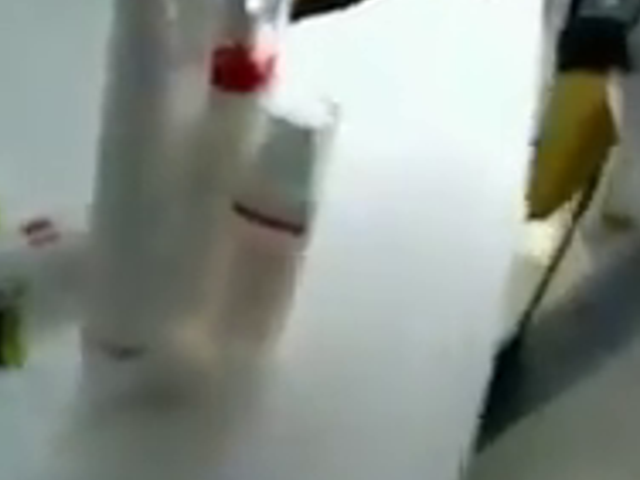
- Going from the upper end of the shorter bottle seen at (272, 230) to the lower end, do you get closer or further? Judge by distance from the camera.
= Further
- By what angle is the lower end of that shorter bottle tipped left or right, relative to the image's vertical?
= Left by 14°
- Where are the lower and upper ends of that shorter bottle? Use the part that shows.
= (238, 357) and (301, 102)
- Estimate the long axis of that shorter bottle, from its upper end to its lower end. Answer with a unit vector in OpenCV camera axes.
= x=-0.25, y=0.82, z=0.52
